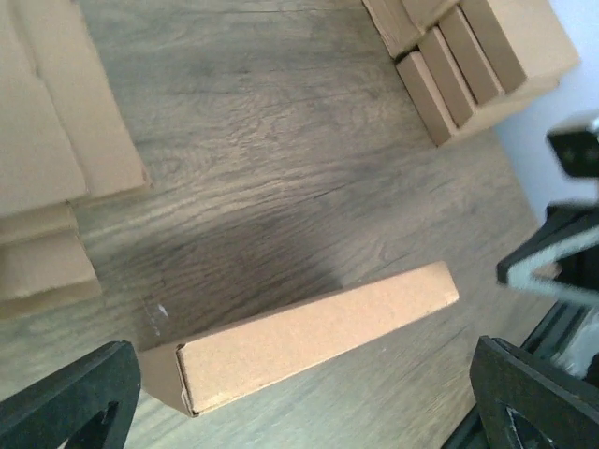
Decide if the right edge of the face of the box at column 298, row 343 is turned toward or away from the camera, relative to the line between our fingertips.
Away from the camera.
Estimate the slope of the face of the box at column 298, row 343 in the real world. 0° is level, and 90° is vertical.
2 degrees.
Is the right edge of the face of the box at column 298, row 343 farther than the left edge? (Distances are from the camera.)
Yes.
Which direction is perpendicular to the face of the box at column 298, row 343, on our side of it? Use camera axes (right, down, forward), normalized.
x=0.49, y=-0.31, z=-0.82
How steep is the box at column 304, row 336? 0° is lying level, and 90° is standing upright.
0 degrees.
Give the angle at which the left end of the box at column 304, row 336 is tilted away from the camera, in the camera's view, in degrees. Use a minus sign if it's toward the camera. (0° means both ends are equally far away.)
-36
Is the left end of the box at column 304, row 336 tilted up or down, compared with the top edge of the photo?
Down.
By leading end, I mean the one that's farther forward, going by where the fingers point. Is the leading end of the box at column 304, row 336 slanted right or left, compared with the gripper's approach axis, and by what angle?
55 degrees right.
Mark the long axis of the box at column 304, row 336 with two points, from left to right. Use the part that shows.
column 144, row 396 and column 452, row 279
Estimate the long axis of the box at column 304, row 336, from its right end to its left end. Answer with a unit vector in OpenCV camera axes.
x=-0.82, y=0.14, z=-0.55
